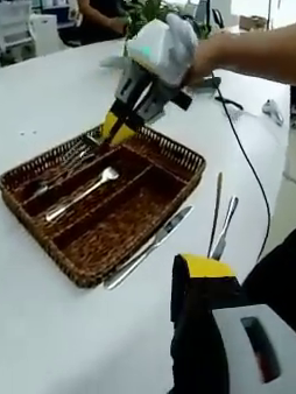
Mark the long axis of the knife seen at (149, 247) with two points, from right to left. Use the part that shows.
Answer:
(189, 203) and (105, 287)
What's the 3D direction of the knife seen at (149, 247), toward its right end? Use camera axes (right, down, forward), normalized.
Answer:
(0.58, -0.51, 0.63)
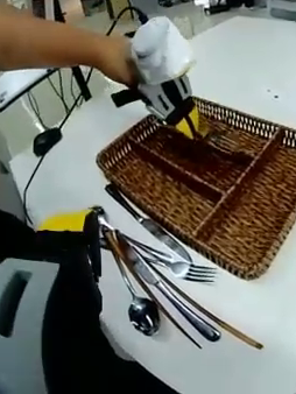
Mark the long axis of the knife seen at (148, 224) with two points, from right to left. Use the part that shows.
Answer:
(193, 260) and (106, 185)
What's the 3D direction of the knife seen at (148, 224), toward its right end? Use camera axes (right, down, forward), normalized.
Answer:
(0.63, 0.50, -0.59)
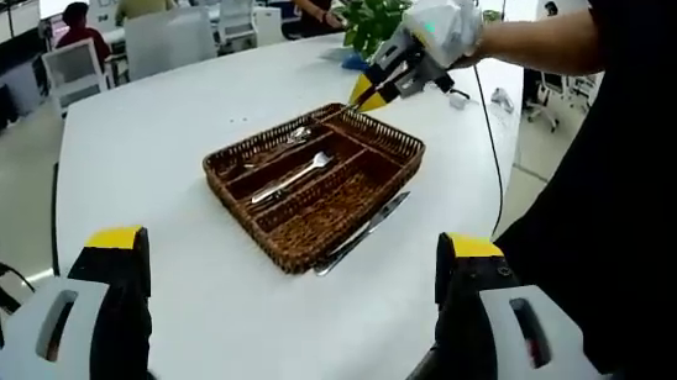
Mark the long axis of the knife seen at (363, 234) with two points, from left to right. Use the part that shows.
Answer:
(315, 273) and (407, 190)
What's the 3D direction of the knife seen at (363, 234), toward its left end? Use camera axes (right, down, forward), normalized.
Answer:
(-0.67, 0.48, -0.57)
